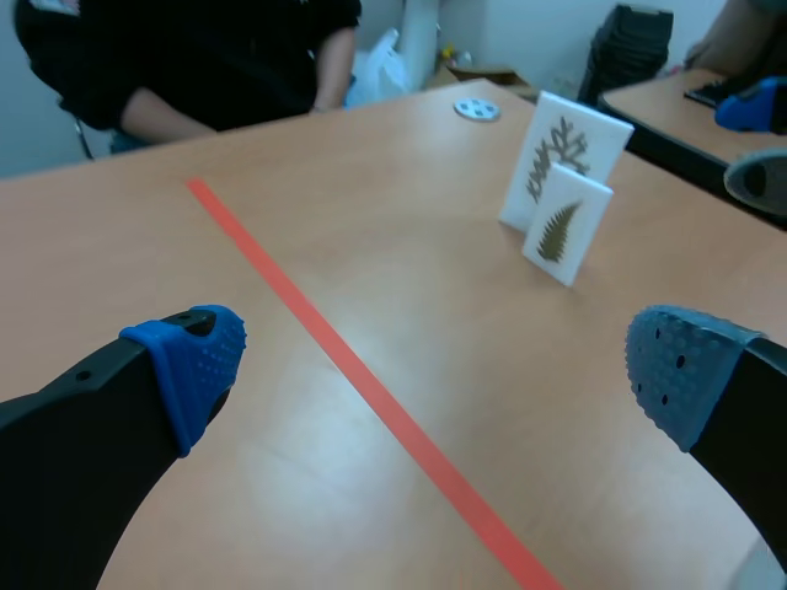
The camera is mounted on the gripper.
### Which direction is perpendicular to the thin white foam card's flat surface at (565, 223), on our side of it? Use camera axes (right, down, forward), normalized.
(-0.74, 0.33, -0.59)

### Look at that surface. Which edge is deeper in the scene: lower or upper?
The lower edge.

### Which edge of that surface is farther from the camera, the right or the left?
The left edge.

